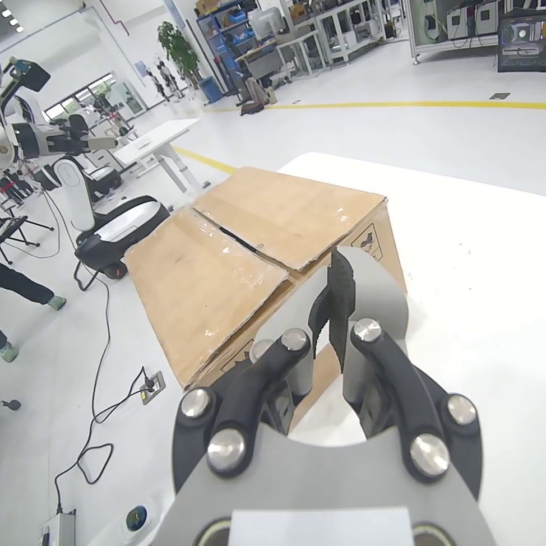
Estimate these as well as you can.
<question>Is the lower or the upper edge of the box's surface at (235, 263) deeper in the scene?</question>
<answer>Upper.</answer>
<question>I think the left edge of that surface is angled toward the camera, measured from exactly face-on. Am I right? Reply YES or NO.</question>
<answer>NO</answer>
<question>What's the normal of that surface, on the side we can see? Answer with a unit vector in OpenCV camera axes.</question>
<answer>[-0.47, -0.61, -0.64]</answer>
